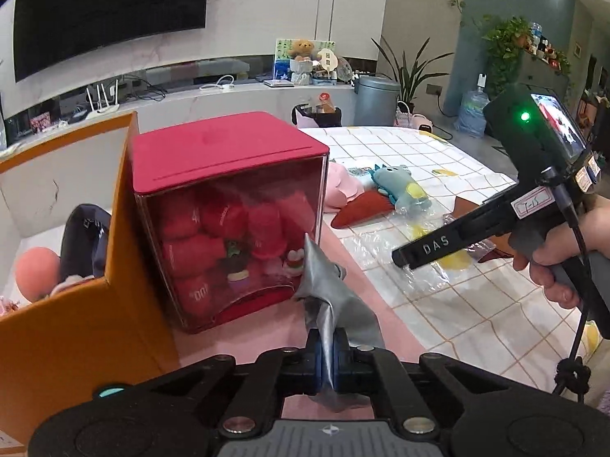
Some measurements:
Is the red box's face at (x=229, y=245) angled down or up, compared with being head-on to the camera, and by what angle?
30° down
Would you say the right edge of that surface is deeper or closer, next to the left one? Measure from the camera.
deeper
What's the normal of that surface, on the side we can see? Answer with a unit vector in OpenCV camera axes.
x=0.47, y=0.44, z=-0.76
